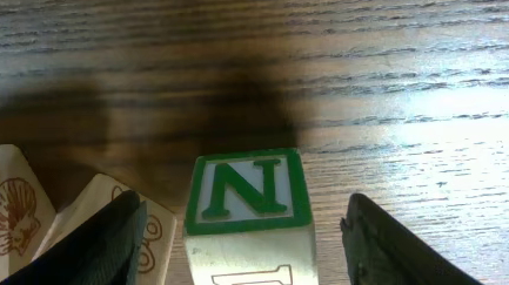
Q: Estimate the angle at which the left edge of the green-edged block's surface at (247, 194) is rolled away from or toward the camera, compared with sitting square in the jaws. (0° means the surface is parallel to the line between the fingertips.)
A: Away by 7°
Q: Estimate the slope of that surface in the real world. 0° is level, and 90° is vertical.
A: 89°
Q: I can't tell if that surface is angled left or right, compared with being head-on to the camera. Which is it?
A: Left
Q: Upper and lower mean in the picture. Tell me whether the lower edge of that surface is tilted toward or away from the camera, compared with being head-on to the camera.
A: Toward
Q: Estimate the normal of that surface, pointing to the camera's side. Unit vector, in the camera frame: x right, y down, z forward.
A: x=-0.10, y=-0.81, z=-0.58
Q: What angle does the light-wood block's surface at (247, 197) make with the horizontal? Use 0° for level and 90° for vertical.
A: 89°
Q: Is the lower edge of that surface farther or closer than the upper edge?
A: Closer
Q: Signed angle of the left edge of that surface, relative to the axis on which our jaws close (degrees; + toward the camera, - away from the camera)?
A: -7
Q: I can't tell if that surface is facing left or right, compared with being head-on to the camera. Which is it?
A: Left
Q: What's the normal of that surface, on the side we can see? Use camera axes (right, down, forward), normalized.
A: x=-0.10, y=-0.80, z=-0.59
